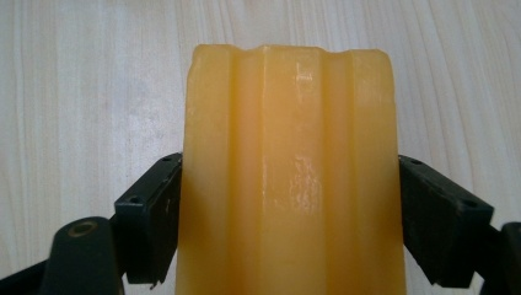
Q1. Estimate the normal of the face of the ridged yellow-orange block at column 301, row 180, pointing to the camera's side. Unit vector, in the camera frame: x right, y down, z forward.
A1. (0.09, -0.06, -0.99)

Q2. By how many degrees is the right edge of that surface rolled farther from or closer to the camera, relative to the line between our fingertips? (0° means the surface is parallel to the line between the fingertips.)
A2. Farther by 5 degrees.

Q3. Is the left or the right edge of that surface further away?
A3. Right.

